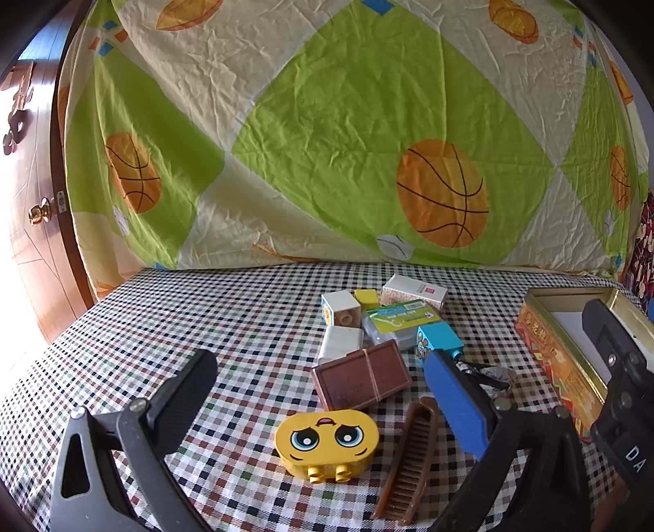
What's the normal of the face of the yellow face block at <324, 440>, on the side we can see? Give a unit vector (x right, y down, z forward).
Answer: (-0.02, -0.91, -0.42)
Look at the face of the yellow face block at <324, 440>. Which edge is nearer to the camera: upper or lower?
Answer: the lower edge
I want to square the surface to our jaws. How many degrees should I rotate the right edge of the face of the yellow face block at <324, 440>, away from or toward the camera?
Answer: turn it away from the camera by 3°
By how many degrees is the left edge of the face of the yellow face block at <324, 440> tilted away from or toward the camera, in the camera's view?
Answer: away from the camera by 1°
